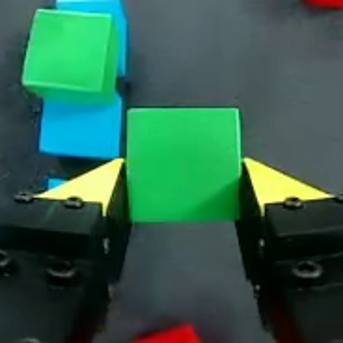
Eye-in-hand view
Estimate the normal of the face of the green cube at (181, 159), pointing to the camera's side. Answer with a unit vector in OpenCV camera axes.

(-0.01, -0.13, -0.99)

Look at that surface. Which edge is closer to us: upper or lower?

The lower edge.

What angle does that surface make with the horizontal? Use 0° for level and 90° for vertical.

6 degrees.

